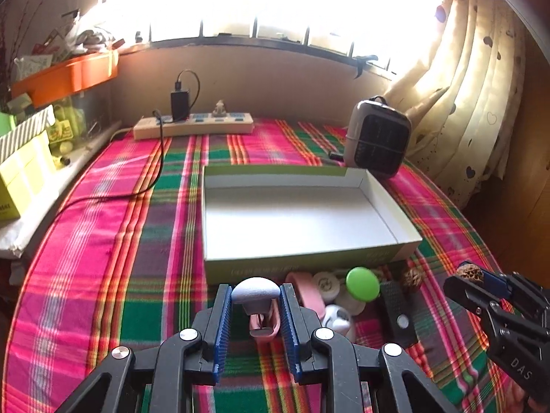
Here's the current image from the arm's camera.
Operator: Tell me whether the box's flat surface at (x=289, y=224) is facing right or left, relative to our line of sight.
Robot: right
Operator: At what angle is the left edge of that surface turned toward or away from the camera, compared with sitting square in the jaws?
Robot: toward the camera by 5 degrees
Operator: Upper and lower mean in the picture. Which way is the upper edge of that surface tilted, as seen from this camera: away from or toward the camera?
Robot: away from the camera
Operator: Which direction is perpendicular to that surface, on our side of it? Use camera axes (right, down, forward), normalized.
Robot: x=0.16, y=-0.76, z=-0.63
